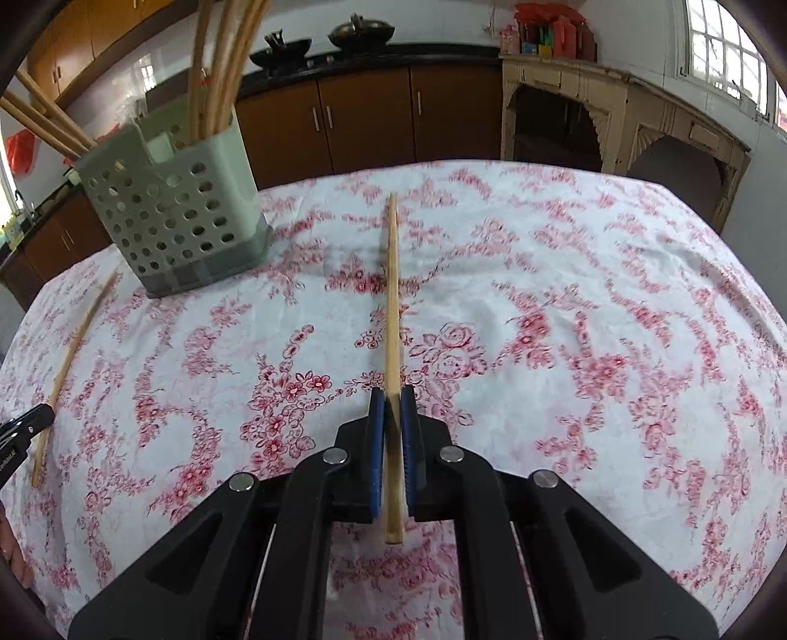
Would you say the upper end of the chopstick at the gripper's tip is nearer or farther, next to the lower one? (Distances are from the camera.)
Farther.
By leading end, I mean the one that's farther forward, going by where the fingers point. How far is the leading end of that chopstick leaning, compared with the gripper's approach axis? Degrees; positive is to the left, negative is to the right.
0
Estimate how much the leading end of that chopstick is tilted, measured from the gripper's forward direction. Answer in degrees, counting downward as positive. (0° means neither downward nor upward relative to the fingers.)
-33
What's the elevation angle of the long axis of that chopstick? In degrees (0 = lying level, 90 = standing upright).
1 degree.
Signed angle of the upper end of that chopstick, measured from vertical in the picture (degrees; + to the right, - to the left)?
0
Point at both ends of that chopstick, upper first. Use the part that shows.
(392, 194) and (393, 543)
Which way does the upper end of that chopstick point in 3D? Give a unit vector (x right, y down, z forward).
[0.00, -0.74, 0.67]
